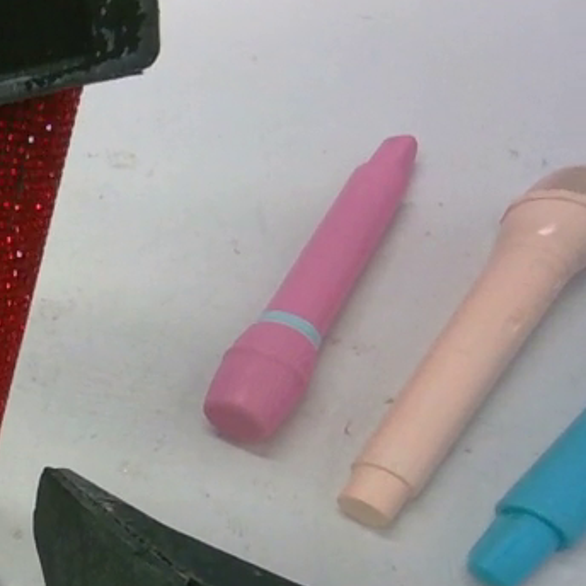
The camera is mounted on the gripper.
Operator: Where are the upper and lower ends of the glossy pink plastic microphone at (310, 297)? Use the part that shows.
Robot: (410, 136) and (223, 436)
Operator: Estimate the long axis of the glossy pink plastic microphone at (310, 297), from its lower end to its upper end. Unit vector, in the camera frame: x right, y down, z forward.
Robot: (0.37, -0.68, 0.64)
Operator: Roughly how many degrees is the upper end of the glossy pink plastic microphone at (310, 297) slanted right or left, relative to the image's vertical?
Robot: 32° right
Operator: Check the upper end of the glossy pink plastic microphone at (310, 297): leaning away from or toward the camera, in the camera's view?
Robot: Away
